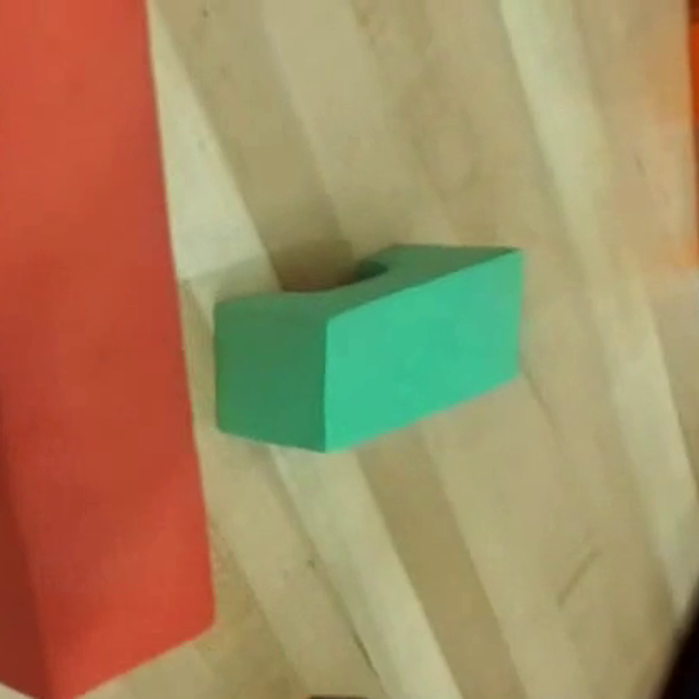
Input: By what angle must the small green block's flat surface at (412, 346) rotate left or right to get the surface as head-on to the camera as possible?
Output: Turn it 53 degrees left.
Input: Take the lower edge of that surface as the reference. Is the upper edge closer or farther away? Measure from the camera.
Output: Closer.
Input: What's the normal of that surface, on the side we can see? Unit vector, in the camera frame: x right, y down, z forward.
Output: x=0.77, y=0.13, z=-0.62
